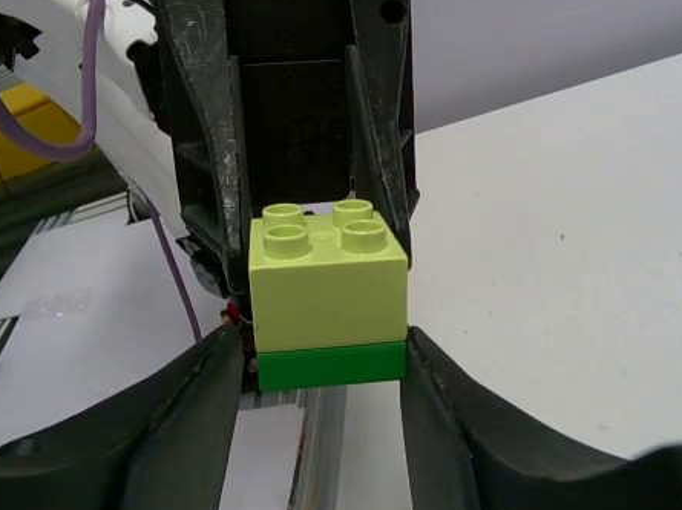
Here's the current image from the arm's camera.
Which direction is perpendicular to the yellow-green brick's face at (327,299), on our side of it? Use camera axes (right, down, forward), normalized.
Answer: [0.10, 0.37, -0.92]
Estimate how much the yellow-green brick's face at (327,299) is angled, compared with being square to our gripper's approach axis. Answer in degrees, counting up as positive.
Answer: 27
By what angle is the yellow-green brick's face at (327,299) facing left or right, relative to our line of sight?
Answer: 5° right.
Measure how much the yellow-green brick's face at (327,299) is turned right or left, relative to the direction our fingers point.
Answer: 7° right.
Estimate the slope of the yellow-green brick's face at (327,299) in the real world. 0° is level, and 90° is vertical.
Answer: 75°.
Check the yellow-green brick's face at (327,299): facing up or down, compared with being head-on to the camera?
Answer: Down.
